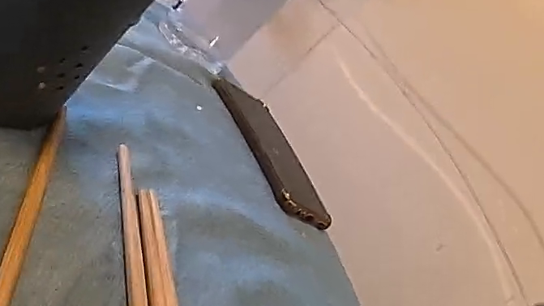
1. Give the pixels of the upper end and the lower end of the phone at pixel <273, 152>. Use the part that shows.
<221, 75> and <318, 233>
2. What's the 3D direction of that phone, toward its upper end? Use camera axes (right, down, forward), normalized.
(-0.45, -0.73, 0.51)
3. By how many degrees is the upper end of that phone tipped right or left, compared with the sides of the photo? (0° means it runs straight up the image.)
Left by 32°
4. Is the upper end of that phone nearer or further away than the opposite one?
Further away
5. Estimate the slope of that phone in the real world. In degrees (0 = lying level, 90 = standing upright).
0°
